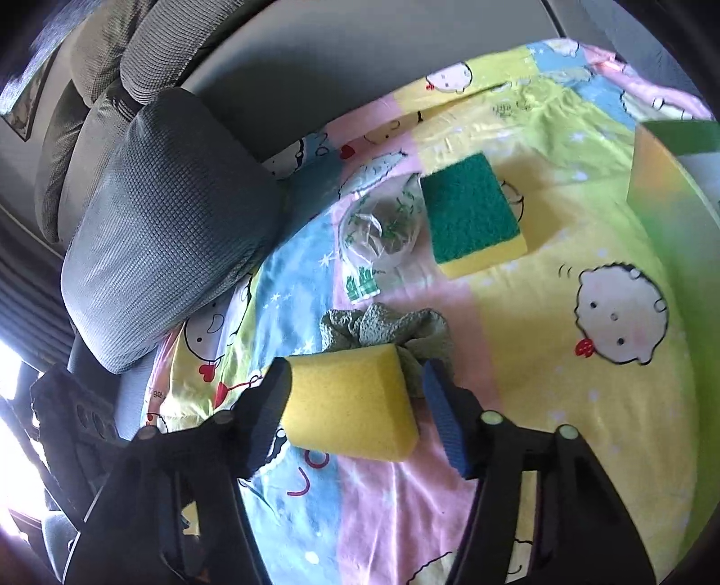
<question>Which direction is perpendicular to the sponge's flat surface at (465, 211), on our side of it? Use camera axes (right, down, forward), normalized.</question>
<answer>x=-0.62, y=-0.35, z=-0.70</answer>
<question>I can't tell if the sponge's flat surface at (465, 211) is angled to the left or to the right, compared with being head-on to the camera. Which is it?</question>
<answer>left</answer>
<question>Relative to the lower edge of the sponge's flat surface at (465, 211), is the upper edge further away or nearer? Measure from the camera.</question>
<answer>further away</answer>
